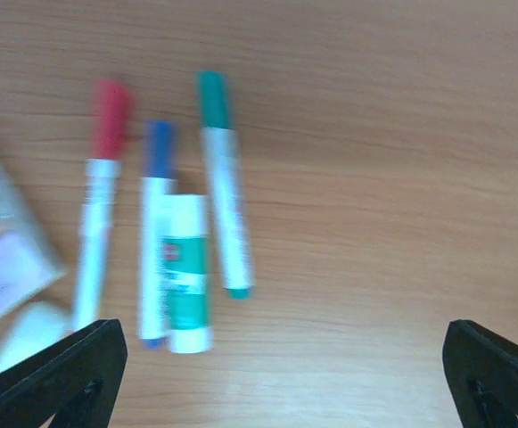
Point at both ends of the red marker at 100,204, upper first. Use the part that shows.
117,81 and 83,330
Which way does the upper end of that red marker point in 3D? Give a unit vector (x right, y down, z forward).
(0.15, -0.99, -0.03)
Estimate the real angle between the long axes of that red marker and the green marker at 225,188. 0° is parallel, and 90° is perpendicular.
17°.
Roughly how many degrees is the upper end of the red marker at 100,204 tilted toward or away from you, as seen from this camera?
4° toward me.
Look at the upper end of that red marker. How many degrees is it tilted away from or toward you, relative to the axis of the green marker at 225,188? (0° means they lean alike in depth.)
7° toward me.
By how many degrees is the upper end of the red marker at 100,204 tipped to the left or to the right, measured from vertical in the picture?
8° to the right.
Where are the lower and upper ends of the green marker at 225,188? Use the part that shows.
241,299 and 208,70
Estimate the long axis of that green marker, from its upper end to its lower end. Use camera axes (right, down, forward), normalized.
(0.14, 0.99, 0.02)
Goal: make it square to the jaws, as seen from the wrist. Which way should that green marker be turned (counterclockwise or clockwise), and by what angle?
Turn it 8° clockwise.
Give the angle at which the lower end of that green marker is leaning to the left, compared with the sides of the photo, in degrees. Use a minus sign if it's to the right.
-8
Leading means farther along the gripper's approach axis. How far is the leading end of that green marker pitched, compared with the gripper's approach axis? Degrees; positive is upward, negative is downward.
67
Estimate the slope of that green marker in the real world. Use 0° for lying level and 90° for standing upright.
0°.
